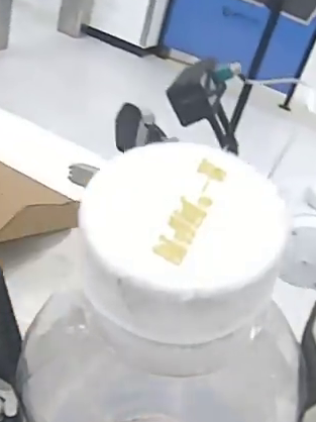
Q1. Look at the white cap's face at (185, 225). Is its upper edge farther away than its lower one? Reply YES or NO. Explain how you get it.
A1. Normal (right, down, forward): (0.06, -0.67, -0.74)
Result: YES

